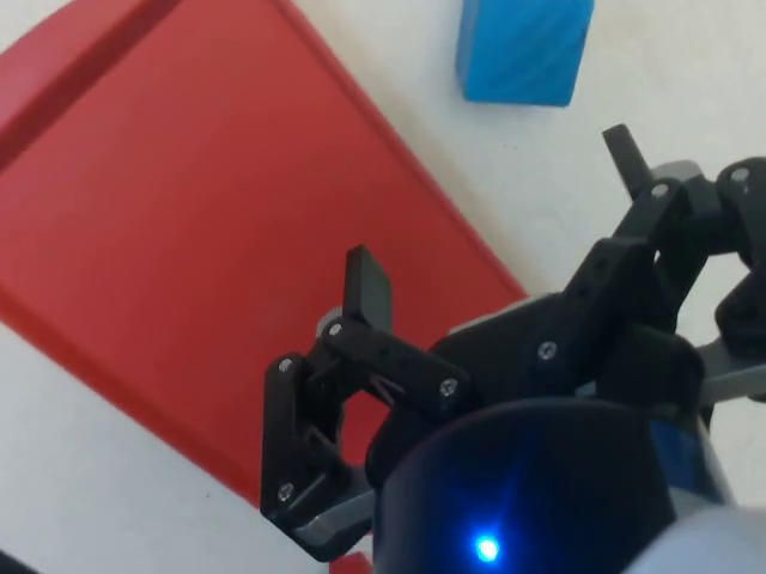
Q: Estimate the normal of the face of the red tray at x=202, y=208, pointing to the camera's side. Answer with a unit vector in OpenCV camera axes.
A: x=0.02, y=0.56, z=-0.83
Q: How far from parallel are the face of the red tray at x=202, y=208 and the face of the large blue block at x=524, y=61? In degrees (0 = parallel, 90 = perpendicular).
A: 2°.
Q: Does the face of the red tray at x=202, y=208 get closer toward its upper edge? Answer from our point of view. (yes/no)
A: Yes.
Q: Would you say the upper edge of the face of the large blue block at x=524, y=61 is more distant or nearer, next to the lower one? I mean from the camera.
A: Nearer.
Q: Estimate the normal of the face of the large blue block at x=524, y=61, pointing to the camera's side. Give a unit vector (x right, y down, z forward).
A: x=-0.02, y=0.57, z=-0.82
